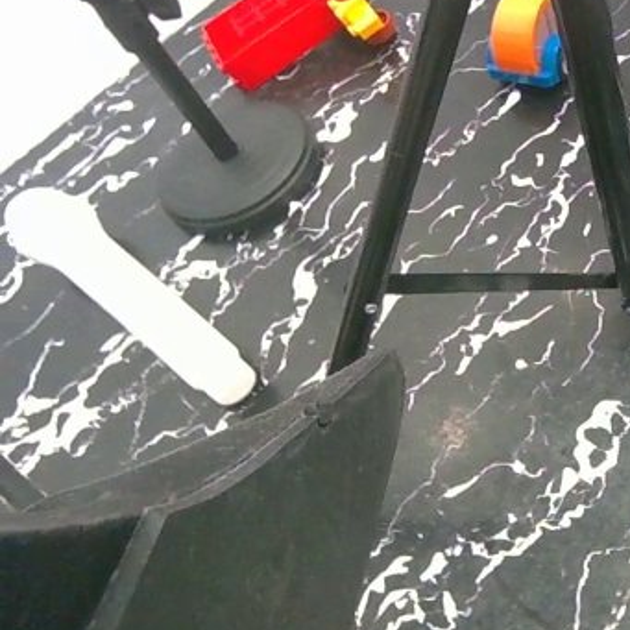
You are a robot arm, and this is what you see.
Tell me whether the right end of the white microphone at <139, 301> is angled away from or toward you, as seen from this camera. Toward.
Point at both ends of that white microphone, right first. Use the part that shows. <247, 395> and <17, 194>
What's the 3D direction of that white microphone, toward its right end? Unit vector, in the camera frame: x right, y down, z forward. (0.61, 0.49, -0.62)
